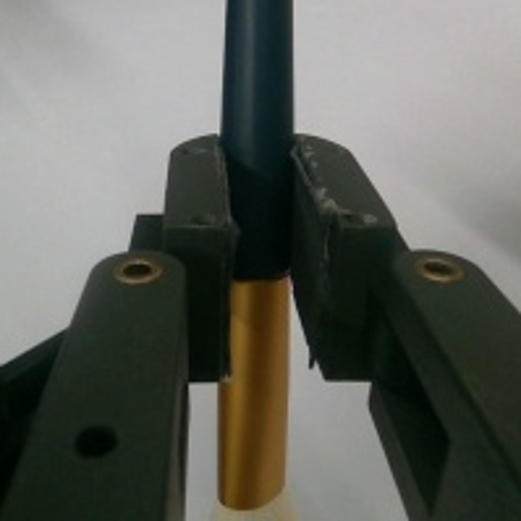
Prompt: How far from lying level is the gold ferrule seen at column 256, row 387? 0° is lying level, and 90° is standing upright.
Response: 35°

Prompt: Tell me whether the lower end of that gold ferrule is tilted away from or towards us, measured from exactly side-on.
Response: away

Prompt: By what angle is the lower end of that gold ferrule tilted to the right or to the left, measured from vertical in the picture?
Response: 4° left

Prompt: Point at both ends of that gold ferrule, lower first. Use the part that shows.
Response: column 248, row 510 and column 264, row 277

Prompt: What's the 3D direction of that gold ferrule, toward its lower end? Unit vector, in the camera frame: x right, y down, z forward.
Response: (-0.07, 0.98, 0.17)

